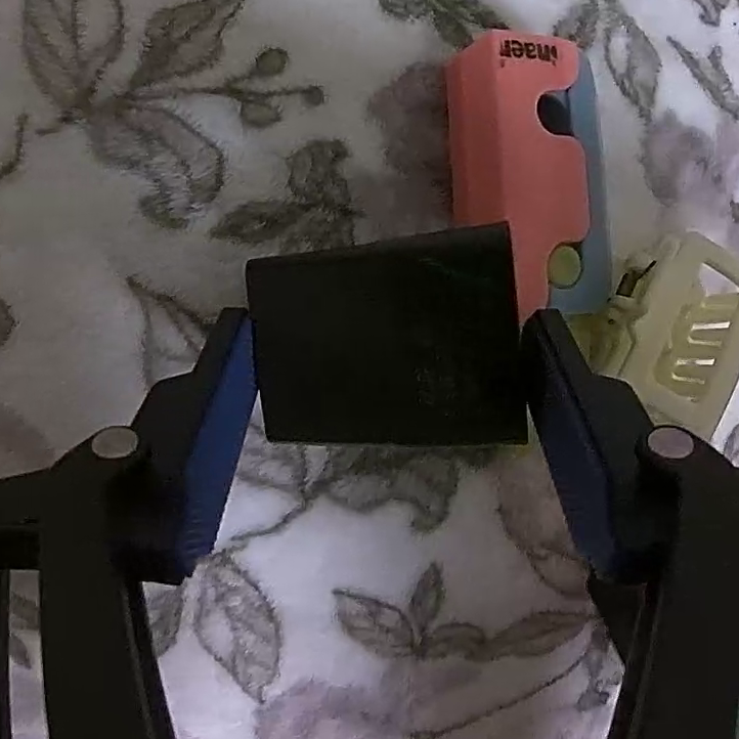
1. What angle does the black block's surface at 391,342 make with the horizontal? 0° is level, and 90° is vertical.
34 degrees
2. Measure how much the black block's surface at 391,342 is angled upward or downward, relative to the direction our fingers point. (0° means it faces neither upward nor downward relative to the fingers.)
Upward by 21 degrees
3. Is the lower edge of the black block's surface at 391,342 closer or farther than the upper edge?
Farther
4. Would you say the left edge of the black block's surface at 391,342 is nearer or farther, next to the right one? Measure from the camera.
Farther
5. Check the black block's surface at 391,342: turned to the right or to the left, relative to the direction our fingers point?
To the left
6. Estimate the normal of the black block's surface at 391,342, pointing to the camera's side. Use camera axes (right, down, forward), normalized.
(-0.26, 0.22, -0.94)
